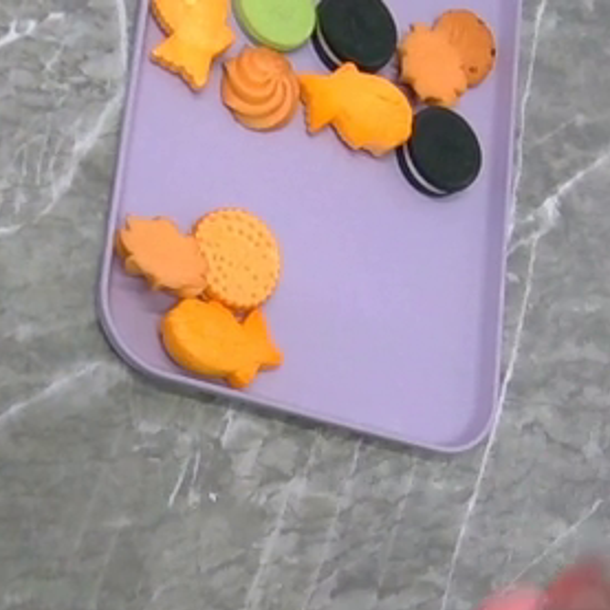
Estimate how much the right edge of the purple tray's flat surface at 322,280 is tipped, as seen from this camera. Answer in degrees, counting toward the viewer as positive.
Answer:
-37
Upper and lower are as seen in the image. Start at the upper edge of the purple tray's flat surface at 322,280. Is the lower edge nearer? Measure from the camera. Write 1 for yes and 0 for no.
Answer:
1
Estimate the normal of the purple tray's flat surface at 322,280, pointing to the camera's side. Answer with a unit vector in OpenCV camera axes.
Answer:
x=0.56, y=-0.31, z=-0.77
